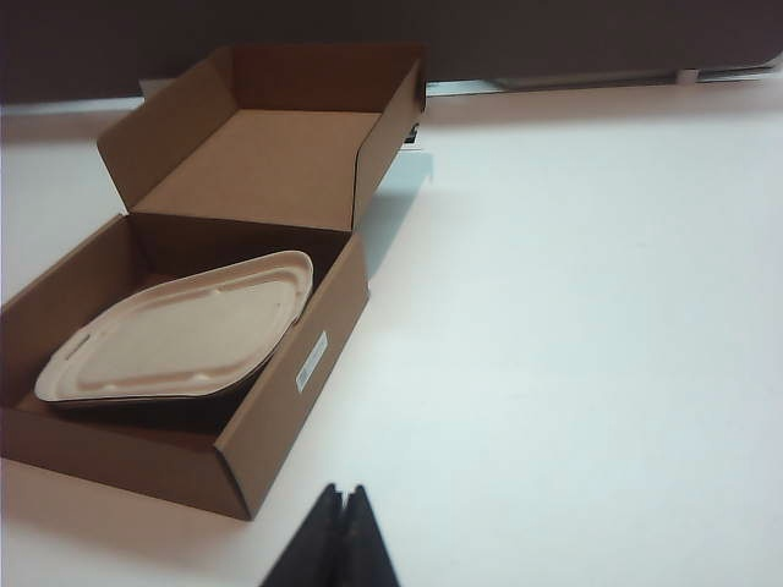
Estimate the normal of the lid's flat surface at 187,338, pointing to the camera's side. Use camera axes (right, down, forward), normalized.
[-0.35, -0.76, -0.55]
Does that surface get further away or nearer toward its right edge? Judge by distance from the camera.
nearer
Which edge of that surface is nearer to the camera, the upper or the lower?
lower
